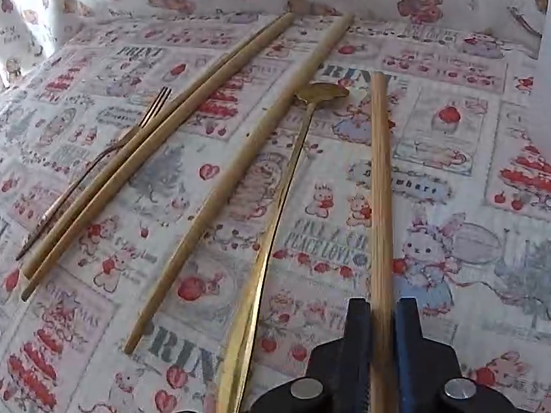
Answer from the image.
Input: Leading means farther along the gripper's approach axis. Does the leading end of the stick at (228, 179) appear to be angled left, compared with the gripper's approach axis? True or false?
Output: false
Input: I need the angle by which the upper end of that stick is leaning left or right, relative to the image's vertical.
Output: 33° right
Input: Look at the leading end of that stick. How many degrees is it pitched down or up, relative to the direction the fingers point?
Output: 39° up
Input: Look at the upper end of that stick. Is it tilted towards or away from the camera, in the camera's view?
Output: away
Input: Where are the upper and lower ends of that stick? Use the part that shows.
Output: (351, 16) and (128, 354)
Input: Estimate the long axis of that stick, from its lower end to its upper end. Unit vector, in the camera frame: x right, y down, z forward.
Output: [0.44, -0.77, 0.47]
